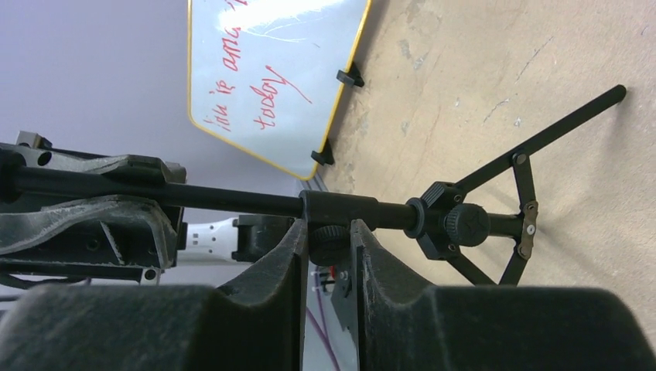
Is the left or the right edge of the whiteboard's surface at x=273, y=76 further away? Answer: The left edge
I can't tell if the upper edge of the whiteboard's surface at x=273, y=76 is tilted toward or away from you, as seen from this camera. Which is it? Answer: Toward me
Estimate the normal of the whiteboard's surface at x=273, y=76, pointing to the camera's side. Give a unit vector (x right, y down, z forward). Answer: x=-0.36, y=0.54, z=-0.76
